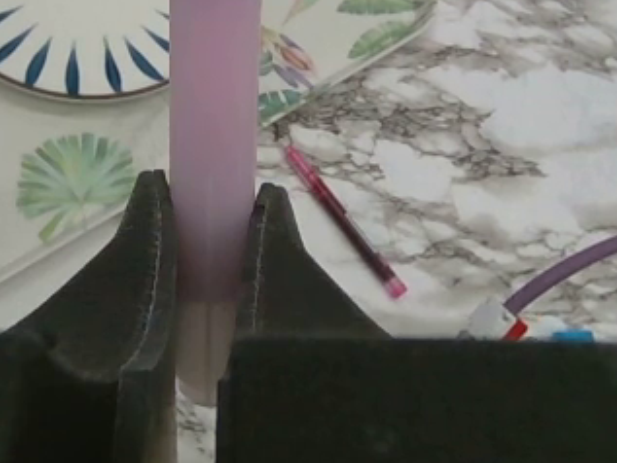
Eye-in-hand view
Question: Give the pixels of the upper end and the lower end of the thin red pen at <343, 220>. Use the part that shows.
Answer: <288, 147> and <400, 295>

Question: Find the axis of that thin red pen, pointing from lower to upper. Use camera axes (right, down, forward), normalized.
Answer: (-0.59, -0.80, 0.12)

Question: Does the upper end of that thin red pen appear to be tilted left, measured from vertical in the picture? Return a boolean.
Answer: true

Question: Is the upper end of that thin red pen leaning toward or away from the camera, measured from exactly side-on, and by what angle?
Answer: 6° away from the camera

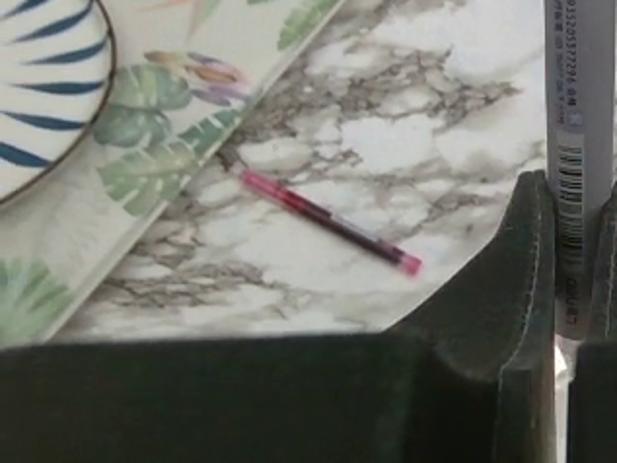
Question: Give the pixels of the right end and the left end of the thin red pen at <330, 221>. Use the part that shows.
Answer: <420, 268> and <236, 172>

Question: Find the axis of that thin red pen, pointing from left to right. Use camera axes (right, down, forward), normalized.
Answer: (0.85, 0.49, -0.21)

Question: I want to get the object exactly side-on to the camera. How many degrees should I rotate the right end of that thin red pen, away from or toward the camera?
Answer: turn it 11° away from the camera

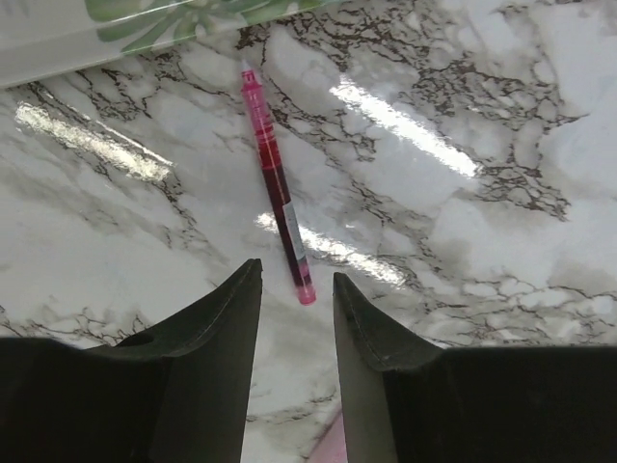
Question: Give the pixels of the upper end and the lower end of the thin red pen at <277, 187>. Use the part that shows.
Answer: <245, 60> and <307, 304>

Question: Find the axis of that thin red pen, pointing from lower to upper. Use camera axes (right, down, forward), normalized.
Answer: (-0.19, -0.86, -0.48)

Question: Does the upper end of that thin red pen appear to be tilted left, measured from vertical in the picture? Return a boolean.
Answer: true

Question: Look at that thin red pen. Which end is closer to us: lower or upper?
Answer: the upper end

